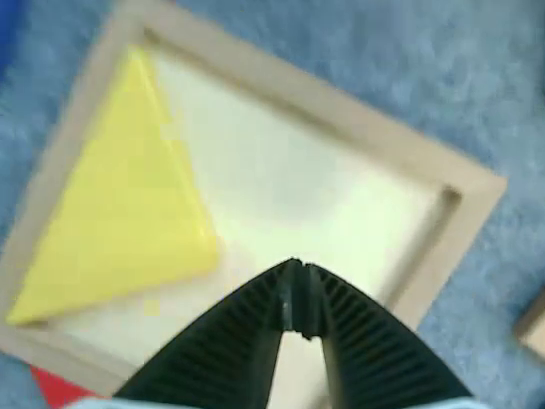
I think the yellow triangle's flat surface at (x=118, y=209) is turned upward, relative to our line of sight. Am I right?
No

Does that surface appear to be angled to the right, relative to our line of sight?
No

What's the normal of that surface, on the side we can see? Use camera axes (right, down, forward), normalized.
x=-0.13, y=0.22, z=-0.97

